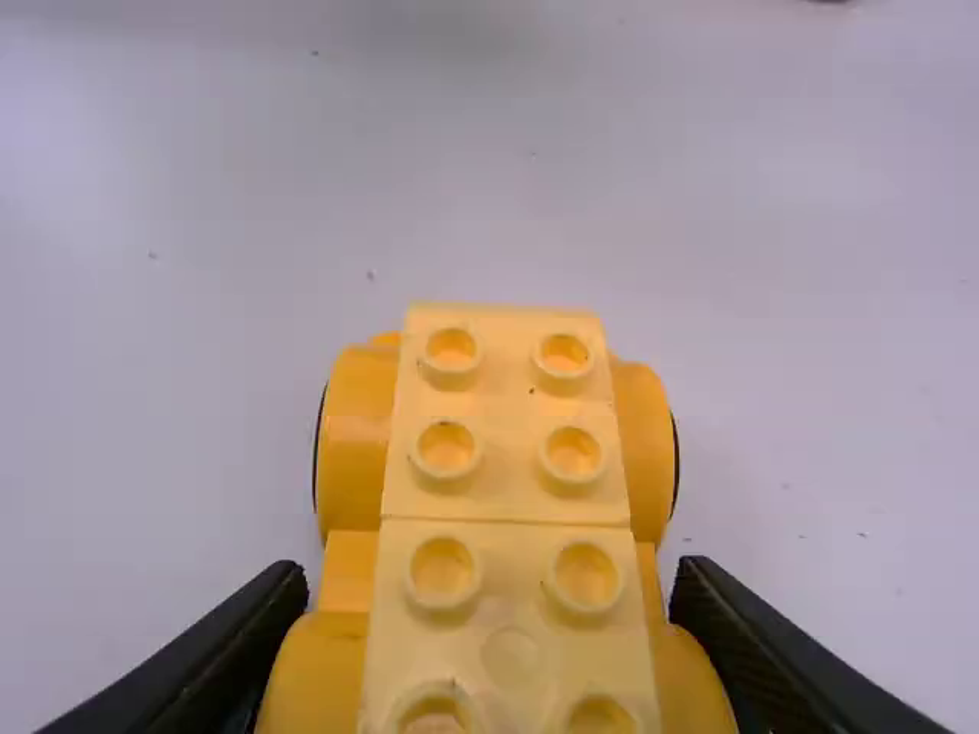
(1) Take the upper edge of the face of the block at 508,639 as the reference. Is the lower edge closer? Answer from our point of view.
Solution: yes
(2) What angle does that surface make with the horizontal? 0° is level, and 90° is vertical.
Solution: 2 degrees
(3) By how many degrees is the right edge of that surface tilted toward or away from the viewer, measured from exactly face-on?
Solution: 7 degrees away
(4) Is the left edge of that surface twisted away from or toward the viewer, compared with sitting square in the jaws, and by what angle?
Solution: 6 degrees toward
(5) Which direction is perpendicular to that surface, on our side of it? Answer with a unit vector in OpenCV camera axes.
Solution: [0.09, -0.62, -0.78]
